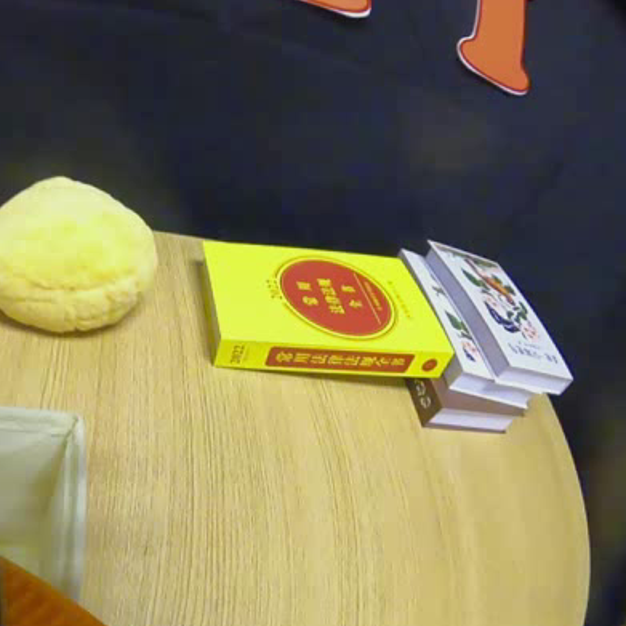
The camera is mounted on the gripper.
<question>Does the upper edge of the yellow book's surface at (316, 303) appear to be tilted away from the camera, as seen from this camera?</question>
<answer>yes</answer>
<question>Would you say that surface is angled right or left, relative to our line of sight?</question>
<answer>right</answer>
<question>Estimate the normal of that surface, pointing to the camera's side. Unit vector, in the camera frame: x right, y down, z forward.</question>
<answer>[0.28, -0.74, -0.62]</answer>
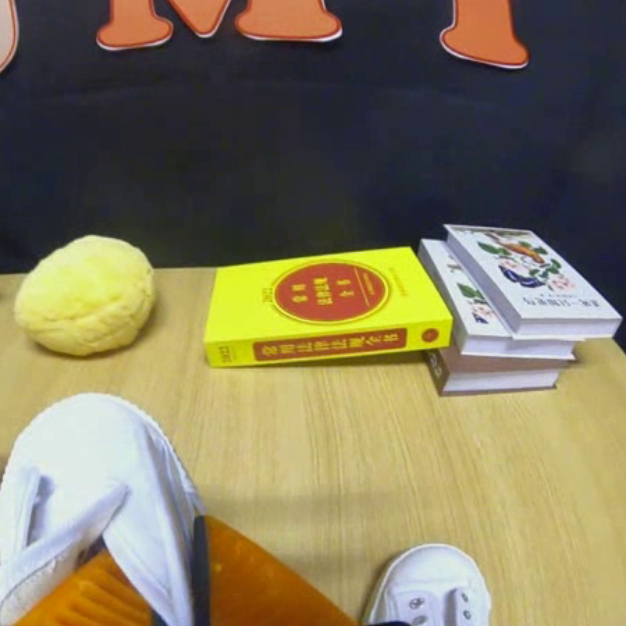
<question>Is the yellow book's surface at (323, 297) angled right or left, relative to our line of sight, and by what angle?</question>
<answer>left by 8°</answer>
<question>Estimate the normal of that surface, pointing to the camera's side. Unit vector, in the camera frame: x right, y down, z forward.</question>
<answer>[-0.09, -0.80, -0.60]</answer>
